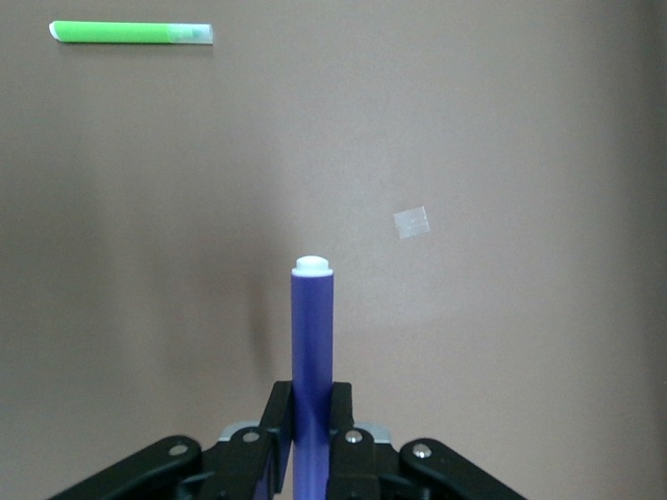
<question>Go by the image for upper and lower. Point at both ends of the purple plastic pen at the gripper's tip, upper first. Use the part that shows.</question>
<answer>312,256 and 310,499</answer>
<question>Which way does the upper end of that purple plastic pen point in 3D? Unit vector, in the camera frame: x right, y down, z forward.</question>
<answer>[0.01, -1.00, 0.00]</answer>
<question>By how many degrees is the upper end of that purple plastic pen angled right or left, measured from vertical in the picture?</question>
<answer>0 deg.</answer>
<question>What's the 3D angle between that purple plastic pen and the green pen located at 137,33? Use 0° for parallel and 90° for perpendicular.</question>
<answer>88 deg.</answer>
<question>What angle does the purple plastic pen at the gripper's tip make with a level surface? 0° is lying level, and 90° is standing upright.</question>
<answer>3 deg.</answer>
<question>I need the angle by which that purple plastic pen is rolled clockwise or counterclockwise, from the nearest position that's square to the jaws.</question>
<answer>2 deg clockwise.</answer>
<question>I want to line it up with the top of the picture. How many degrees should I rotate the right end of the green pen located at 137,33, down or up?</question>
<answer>Turn it 1 deg up.</answer>
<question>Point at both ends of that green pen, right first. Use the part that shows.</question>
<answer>212,34 and 49,30</answer>
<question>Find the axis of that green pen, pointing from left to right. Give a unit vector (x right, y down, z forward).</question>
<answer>[1.00, -0.02, 0.08]</answer>
